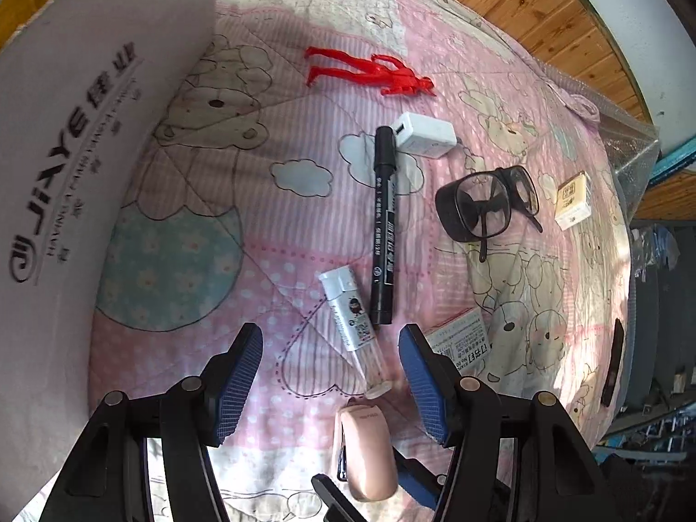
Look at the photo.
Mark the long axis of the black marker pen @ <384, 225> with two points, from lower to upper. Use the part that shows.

<380, 325> and <383, 126>

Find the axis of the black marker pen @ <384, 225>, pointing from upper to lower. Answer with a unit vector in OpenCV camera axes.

(-0.05, 0.99, -0.16)

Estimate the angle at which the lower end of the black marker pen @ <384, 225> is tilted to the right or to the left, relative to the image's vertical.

1° left

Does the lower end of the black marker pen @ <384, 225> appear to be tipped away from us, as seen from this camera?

No

